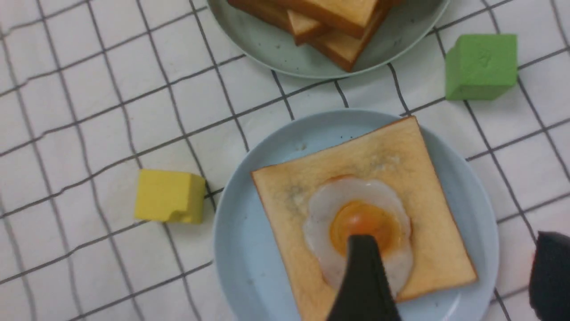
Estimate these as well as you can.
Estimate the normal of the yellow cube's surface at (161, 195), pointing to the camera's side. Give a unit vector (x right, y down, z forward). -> (-0.08, -0.14, -0.99)
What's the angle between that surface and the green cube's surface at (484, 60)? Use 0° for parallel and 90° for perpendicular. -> 4°
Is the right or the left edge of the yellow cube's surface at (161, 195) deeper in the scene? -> left
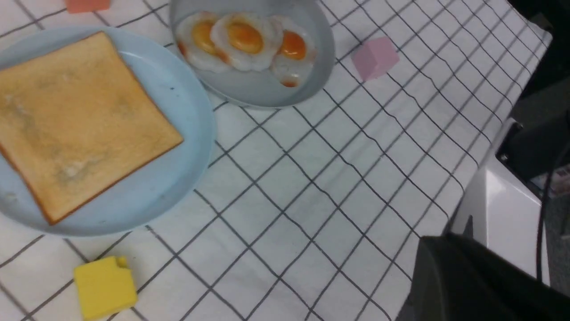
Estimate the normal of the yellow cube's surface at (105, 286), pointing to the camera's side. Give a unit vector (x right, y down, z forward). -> (0.38, -0.38, -0.85)
